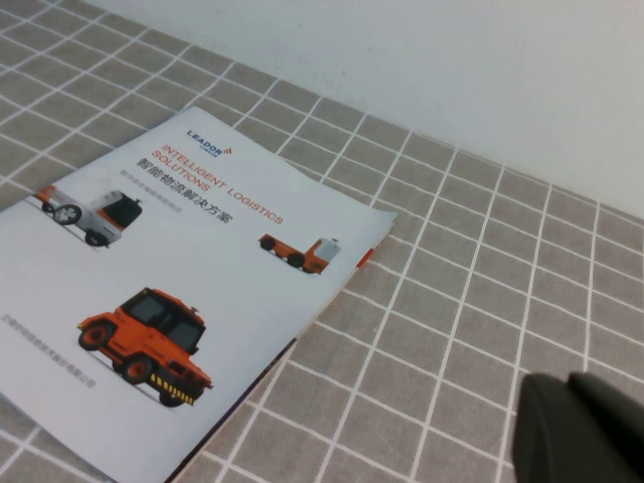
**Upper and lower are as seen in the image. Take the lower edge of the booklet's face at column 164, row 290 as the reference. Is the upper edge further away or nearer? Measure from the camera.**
further away

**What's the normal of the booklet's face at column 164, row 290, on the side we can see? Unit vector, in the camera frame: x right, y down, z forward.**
[0.24, -0.70, -0.67]

